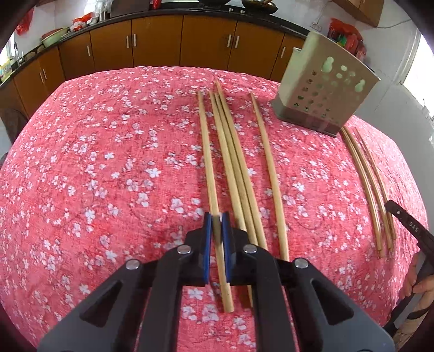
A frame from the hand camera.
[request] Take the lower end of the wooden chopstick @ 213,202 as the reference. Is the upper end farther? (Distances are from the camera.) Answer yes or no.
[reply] yes
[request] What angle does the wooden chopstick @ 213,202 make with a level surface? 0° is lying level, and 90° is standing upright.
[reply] 0°
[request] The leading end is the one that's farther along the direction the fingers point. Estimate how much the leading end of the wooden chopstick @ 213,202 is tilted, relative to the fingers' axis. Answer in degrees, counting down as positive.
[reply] -43
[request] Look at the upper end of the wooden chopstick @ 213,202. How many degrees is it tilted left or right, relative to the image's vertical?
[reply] left by 7°
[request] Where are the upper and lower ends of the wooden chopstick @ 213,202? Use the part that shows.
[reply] 200,90 and 228,312
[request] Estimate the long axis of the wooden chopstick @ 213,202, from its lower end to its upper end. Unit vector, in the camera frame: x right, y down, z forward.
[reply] (-0.13, -0.84, 0.52)
